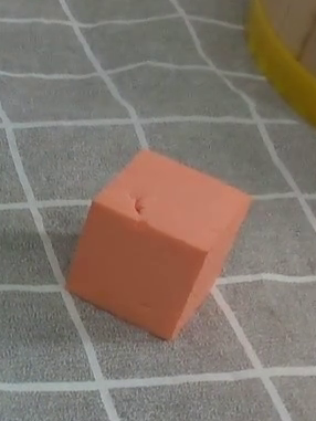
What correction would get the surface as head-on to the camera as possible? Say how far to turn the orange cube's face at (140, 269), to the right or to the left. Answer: turn it right by 25 degrees
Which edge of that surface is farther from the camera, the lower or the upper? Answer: lower
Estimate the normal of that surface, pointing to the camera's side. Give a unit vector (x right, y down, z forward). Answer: [-0.37, 0.41, -0.84]
